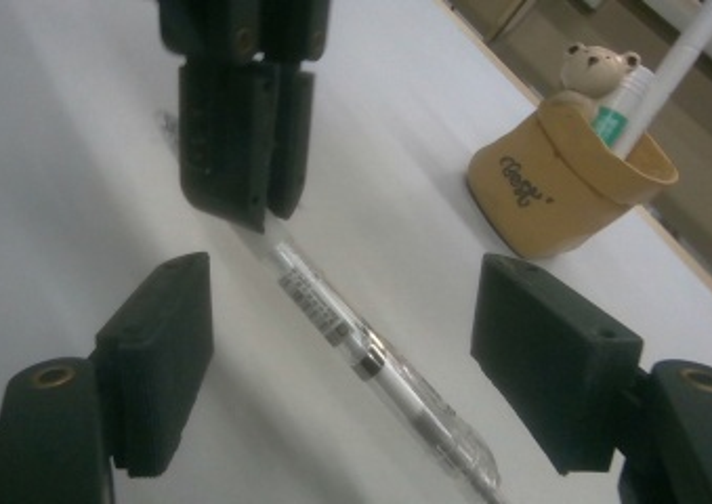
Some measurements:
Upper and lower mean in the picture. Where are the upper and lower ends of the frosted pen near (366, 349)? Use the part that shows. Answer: (249, 224) and (506, 499)
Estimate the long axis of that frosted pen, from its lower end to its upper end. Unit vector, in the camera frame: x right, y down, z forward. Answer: (-0.69, -0.72, 0.01)
